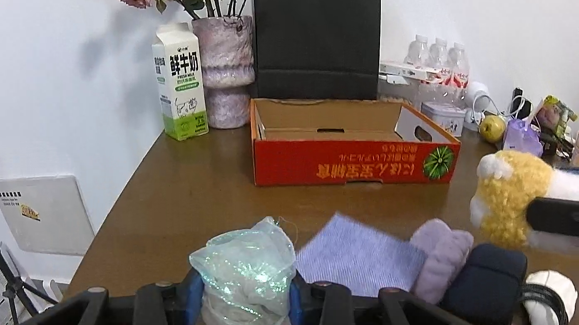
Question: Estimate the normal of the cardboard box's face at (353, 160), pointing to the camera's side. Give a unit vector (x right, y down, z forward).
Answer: x=0.11, y=0.48, z=-0.87

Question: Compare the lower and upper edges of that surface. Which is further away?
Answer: Lower.

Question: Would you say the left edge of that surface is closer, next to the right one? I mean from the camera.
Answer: Yep.

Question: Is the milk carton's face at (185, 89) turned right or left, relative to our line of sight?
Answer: Right.

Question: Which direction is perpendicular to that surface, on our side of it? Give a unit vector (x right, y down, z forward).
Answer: x=0.67, y=0.33, z=-0.66

